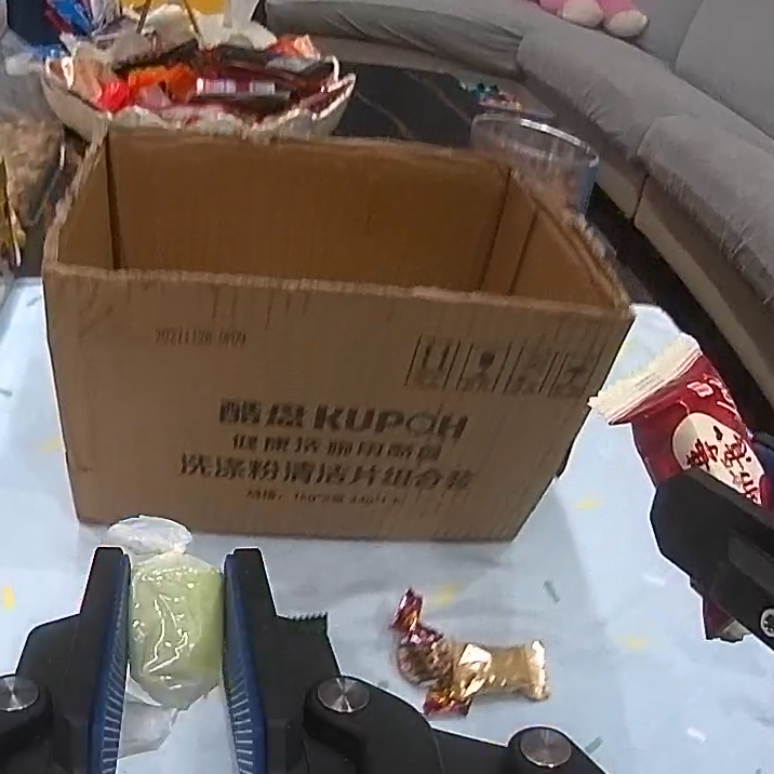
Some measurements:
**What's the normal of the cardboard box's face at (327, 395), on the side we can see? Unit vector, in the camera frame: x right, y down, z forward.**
[0.14, 0.68, -0.72]

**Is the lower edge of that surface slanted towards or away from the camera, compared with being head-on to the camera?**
away

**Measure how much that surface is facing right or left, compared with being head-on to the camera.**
right by 6 deg

